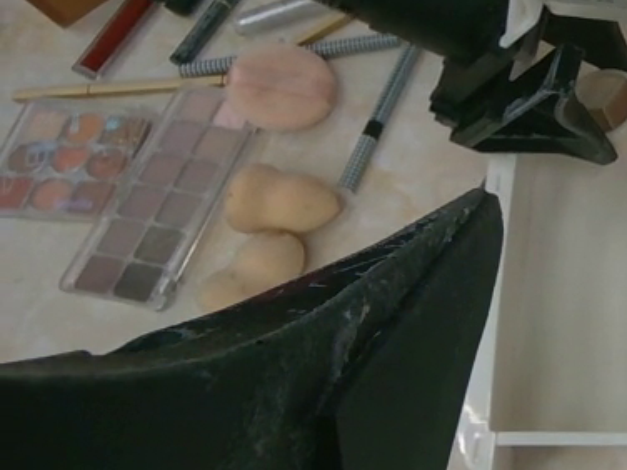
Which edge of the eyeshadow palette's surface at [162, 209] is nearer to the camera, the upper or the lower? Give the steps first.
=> Normal (right, down, forward): [-0.32, -0.32, -0.89]
Result: the lower edge
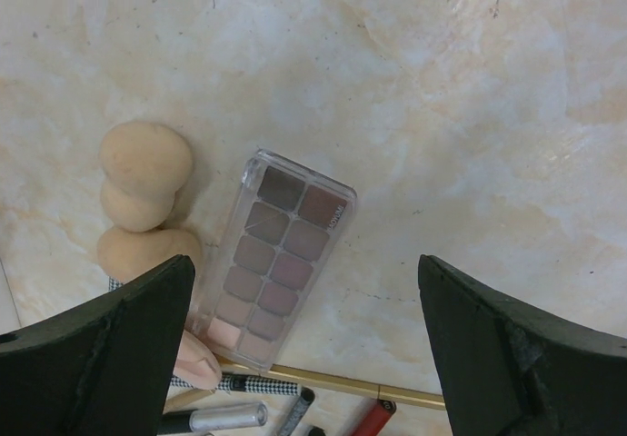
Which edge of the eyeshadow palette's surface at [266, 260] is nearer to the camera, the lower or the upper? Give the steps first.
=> Normal (right, down, forward): [-0.22, 0.47, -0.86]
Result: the upper edge
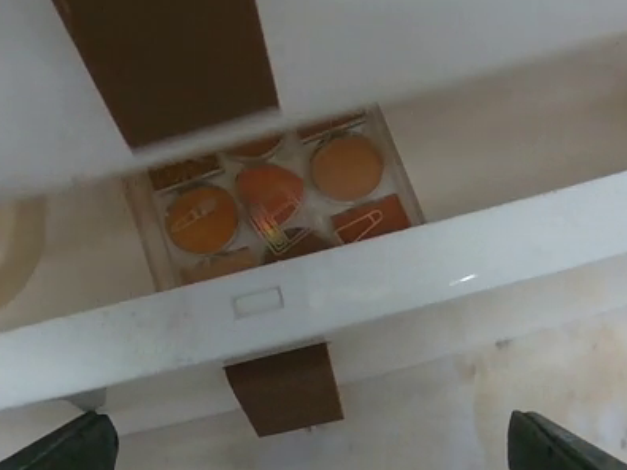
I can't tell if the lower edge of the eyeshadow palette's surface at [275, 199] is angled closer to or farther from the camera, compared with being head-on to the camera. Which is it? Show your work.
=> Normal (right, down, forward): [0.01, -0.27, -0.96]
Result: closer to the camera
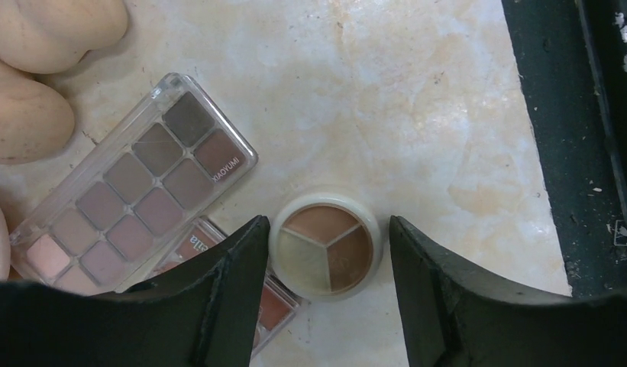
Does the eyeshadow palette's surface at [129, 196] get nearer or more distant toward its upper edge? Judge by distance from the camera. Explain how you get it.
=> Normal (right, down, forward): [-0.15, 0.19, -0.97]
Result: nearer
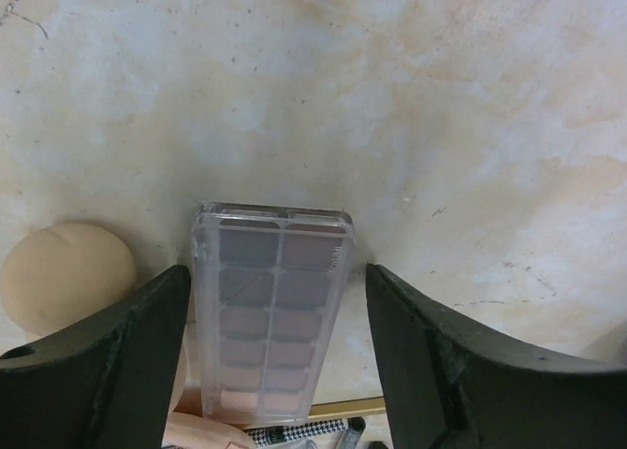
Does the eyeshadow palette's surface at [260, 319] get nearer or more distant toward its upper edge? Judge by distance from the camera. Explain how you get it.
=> Normal (right, down, forward): [0.08, 0.61, -0.79]
Result: nearer
